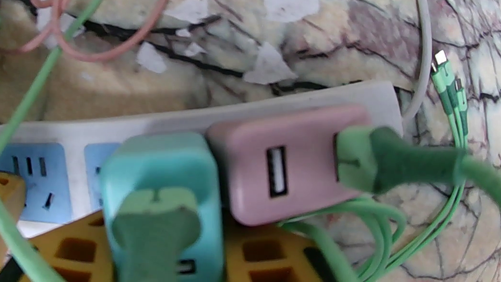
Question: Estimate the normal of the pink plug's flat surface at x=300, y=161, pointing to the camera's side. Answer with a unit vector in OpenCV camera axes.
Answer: x=0.23, y=0.07, z=-0.97

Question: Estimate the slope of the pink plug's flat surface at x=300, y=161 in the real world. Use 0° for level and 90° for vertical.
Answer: 1 degree

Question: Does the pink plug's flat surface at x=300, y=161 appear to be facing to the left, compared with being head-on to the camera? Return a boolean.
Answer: false

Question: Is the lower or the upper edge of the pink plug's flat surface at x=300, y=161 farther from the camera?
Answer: lower

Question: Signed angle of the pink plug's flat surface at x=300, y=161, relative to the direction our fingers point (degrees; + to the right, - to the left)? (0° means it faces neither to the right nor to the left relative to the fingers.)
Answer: 0

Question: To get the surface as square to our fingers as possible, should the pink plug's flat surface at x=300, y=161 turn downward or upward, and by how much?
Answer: turn it down by 41 degrees

